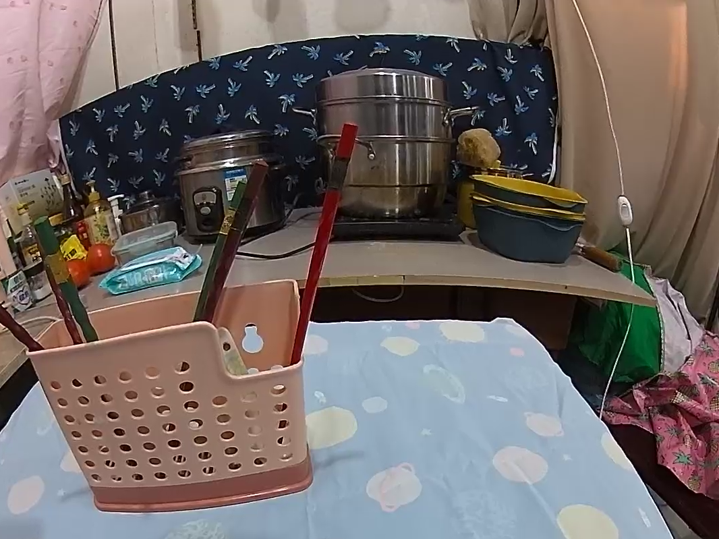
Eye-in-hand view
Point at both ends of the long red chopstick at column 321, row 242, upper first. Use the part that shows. column 351, row 123 and column 294, row 365
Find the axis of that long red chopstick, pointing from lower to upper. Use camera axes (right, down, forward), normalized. x=0.25, y=-0.93, z=-0.27
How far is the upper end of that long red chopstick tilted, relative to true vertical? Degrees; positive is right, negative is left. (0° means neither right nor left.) 15
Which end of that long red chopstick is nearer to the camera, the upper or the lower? upper
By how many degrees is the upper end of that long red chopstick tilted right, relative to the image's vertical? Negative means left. 13
